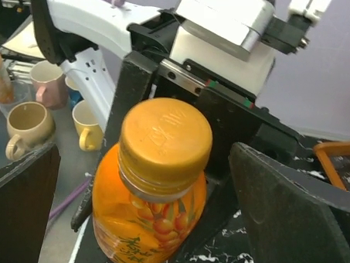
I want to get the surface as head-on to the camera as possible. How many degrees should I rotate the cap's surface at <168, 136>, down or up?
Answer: Turn it 34° down.
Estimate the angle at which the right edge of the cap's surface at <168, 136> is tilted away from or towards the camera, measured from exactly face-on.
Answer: 10° away from the camera.
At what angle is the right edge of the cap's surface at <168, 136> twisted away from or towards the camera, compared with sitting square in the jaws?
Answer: 6° away from the camera.
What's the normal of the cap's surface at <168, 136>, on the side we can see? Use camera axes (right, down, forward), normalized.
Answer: (0.16, -0.57, -0.80)
